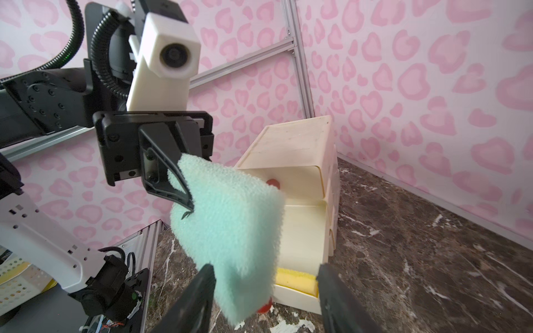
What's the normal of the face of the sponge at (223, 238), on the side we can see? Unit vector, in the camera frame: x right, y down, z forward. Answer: [-0.69, 0.03, -0.72]
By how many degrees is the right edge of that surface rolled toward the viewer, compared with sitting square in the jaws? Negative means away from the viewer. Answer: 44
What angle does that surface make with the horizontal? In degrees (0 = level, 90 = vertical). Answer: 57°
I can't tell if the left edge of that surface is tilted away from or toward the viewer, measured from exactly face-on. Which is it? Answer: away from the viewer
